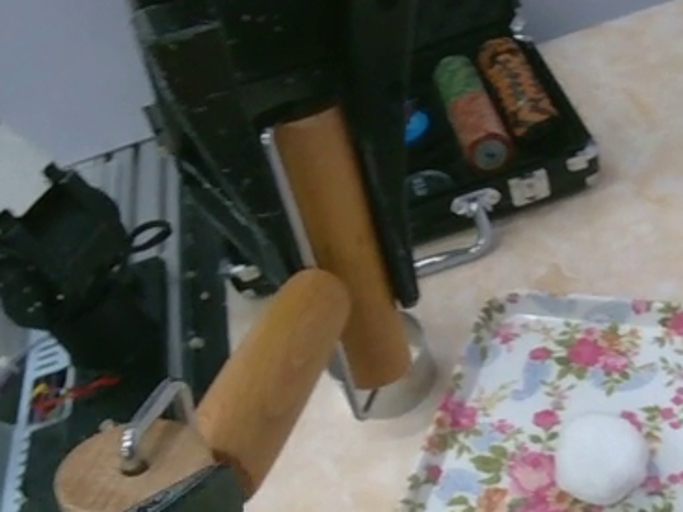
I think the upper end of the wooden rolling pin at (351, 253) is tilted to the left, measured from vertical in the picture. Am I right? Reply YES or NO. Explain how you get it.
Ends: upper (304, 115); lower (395, 382)
Result: YES
